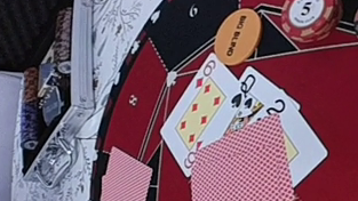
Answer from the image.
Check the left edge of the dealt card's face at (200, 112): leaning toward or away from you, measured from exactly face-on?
Away

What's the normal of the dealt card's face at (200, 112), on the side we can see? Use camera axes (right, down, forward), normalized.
x=-0.77, y=-0.24, z=-0.59

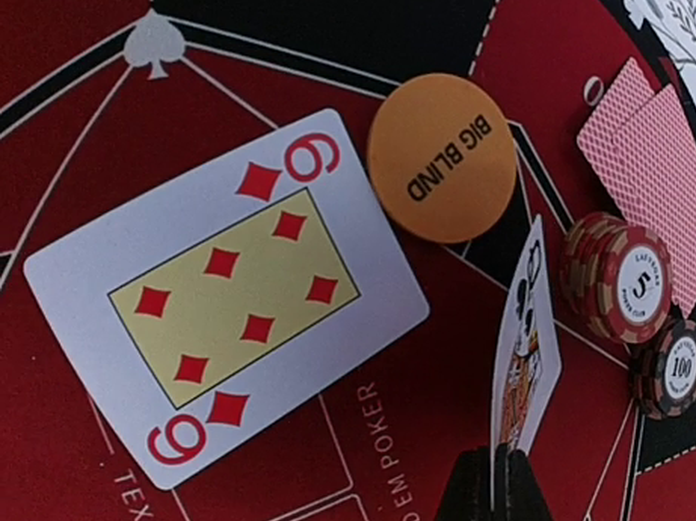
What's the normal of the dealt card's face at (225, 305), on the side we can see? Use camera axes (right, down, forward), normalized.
x=0.35, y=0.02, z=-0.94

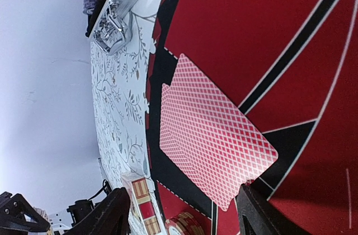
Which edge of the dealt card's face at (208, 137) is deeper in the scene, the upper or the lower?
Lower

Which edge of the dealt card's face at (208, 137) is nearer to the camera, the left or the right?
Right

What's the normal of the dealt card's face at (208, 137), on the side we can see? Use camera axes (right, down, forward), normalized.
x=-0.83, y=0.18, z=-0.53

